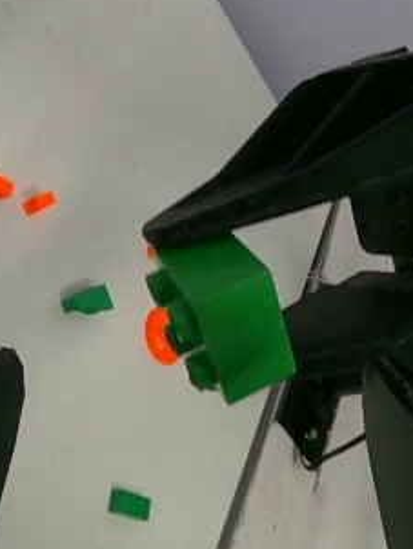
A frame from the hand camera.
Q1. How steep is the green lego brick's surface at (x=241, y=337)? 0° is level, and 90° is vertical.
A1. 57 deg.

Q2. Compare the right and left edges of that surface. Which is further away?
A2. The right edge.

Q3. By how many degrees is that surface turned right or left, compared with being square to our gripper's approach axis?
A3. 17 deg right.

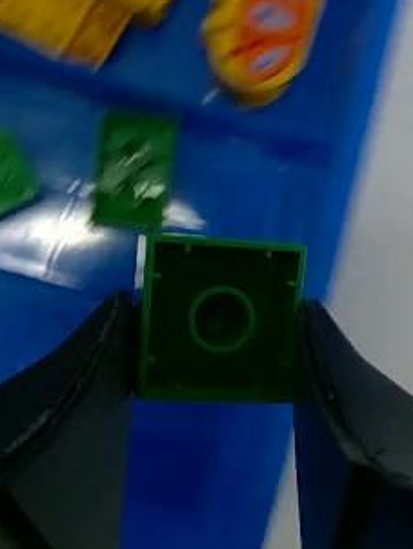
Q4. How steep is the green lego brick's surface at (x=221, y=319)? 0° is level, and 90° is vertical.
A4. 3 deg.

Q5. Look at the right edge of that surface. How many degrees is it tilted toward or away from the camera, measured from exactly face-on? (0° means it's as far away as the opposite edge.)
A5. 6 deg away from the camera.

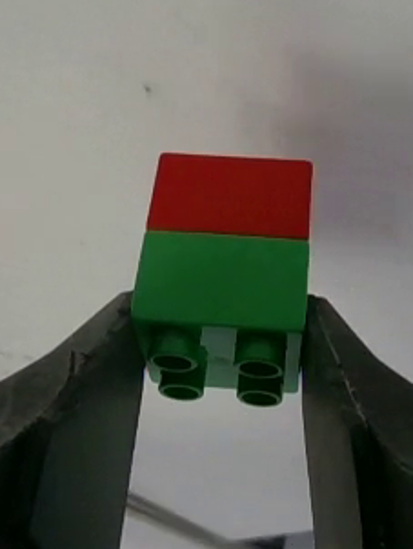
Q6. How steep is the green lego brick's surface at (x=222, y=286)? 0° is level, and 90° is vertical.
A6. 81 deg.

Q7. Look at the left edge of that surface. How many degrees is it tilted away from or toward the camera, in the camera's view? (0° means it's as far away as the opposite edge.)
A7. 3 deg away from the camera.

